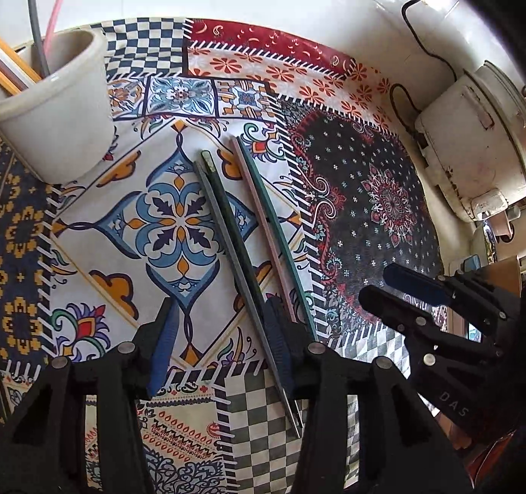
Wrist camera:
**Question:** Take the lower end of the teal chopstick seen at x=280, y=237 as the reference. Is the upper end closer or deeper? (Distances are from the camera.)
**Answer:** deeper

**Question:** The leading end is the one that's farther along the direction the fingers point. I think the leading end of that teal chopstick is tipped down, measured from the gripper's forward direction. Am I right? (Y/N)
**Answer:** N

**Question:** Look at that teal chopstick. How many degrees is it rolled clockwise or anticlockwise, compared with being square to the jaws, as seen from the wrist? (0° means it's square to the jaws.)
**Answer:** 21 degrees anticlockwise

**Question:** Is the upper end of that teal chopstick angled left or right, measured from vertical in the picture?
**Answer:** left

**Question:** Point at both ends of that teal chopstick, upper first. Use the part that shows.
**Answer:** x=237, y=136 and x=315, y=340

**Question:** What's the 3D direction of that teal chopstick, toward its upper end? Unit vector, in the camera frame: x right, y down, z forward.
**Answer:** [-0.34, -0.93, 0.11]

